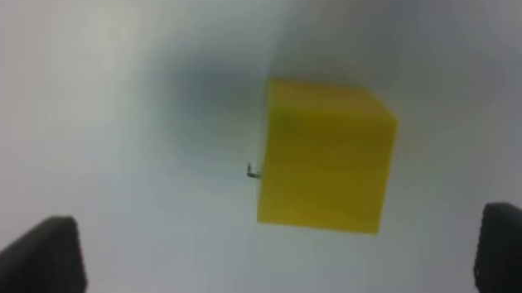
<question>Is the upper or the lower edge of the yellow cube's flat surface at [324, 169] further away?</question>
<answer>The lower edge</answer>
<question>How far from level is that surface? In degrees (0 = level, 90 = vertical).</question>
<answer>3 degrees</answer>
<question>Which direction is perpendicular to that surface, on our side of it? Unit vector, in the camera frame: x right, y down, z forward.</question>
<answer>x=-0.01, y=0.34, z=-0.94</answer>
